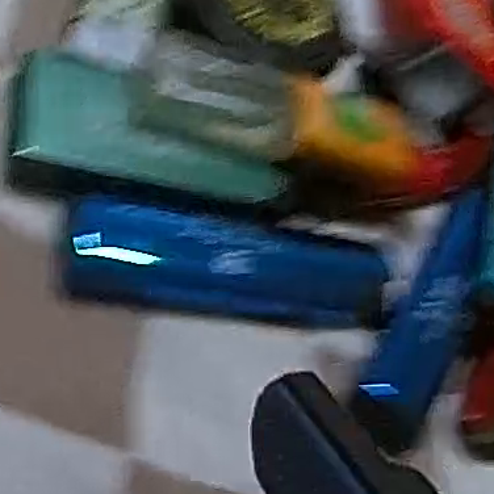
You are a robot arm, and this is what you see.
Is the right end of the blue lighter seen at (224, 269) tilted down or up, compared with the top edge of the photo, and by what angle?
9 degrees down

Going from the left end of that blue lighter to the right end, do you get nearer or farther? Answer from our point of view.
farther

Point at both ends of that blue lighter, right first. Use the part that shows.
(386, 293) and (62, 243)

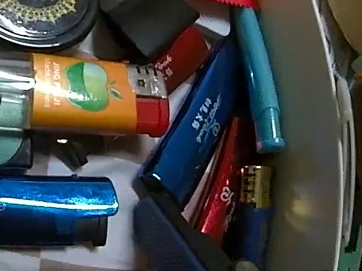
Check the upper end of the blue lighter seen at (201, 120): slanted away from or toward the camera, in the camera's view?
away

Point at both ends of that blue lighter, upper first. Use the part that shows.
(235, 40) and (160, 197)

